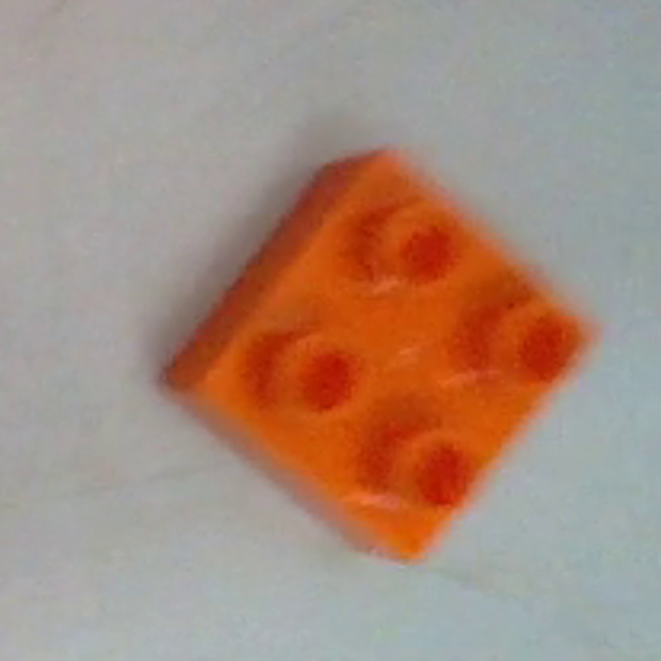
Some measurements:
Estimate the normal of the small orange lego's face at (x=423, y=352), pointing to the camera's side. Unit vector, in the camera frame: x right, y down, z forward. [0.47, -0.01, -0.88]
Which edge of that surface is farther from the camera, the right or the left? the right edge
